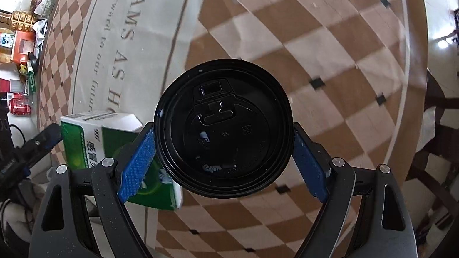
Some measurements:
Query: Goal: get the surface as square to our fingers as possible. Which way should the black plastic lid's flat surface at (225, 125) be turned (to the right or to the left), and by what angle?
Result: Turn it right by 2 deg.
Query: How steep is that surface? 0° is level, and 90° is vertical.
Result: 17 deg.
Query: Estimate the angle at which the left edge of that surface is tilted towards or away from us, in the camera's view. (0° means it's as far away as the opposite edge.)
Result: Away by 1 deg.
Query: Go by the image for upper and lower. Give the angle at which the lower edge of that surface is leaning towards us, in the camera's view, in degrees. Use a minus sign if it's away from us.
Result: -2
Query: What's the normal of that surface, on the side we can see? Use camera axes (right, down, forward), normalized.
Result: (0.01, 0.06, -1.00)
